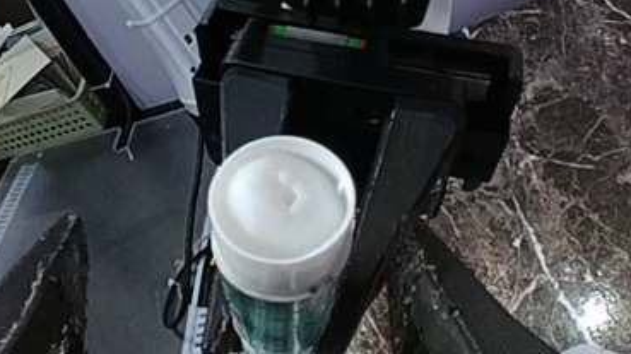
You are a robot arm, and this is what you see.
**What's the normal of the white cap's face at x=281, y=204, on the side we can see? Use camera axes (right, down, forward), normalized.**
[-0.02, -0.29, -0.96]

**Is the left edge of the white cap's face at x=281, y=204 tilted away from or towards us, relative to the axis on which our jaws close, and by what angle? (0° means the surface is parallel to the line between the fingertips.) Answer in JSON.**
{"direction": "away", "degrees": 7}

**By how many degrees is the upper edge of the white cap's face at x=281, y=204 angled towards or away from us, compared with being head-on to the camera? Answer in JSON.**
{"direction": "away", "degrees": 14}

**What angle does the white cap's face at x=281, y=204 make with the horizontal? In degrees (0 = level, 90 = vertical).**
32 degrees.

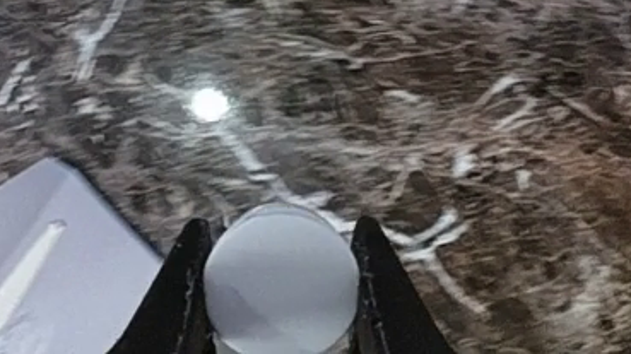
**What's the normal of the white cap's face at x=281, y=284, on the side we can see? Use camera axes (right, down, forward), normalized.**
[0.01, 0.00, -1.00]

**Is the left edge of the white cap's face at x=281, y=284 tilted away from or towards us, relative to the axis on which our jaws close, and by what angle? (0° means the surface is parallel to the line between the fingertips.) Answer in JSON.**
{"direction": "away", "degrees": 3}

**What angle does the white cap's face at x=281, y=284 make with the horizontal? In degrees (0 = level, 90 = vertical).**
15 degrees.

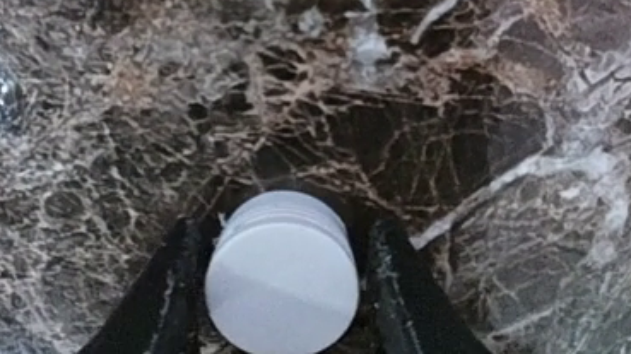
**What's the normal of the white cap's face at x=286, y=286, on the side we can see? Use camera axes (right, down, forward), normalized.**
[0.01, 0.19, -0.98]

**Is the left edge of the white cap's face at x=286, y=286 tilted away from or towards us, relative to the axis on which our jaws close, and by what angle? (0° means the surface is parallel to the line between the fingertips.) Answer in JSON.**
{"direction": "away", "degrees": 2}

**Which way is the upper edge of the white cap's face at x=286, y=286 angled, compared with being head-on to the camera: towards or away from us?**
Towards.

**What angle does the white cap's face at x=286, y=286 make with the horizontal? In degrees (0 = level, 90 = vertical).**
1 degree.

